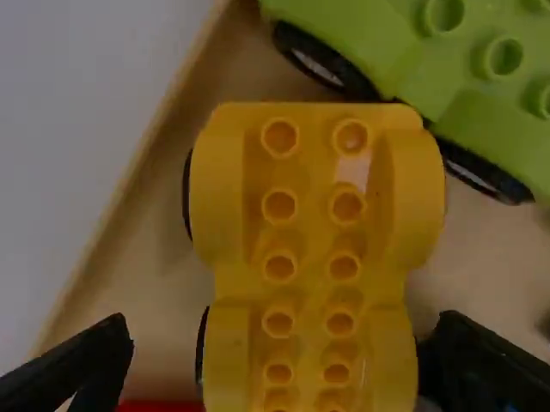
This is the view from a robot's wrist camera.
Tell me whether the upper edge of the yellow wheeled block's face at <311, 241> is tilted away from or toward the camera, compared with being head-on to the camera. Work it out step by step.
Normal (right, down, forward): [0.00, 0.24, -0.97]
Result: toward the camera
